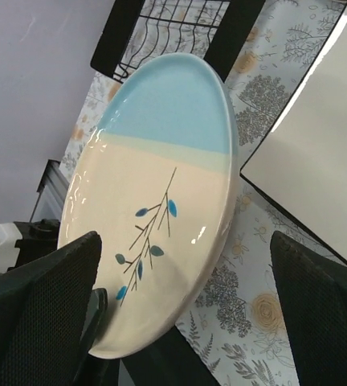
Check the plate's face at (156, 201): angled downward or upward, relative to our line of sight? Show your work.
Normal (right, down, forward): x=-0.77, y=-0.27, z=-0.58
Result: Up
